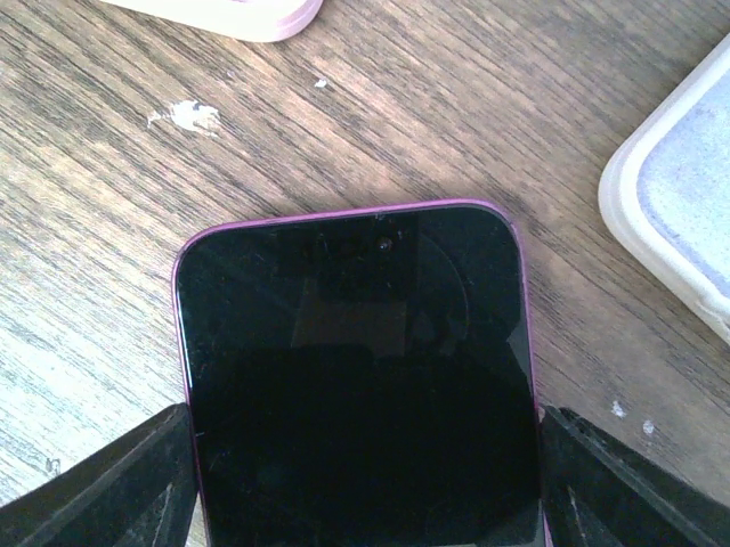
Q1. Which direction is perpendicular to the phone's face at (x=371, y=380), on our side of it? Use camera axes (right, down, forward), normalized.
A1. x=0.02, y=0.03, z=-1.00

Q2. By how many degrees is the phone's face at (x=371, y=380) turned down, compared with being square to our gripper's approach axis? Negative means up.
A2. -24

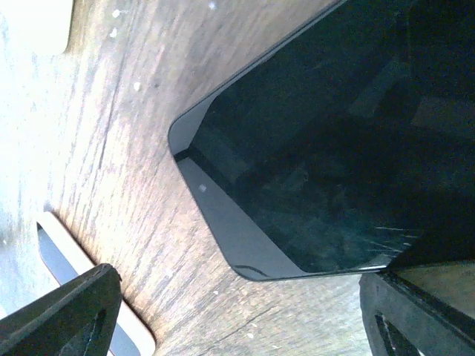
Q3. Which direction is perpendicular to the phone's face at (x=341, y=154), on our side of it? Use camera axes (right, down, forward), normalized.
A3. x=-0.51, y=0.34, z=-0.79

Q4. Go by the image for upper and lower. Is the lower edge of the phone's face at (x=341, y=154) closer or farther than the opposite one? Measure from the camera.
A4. Farther.

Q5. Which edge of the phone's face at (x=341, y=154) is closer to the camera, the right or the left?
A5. Right.

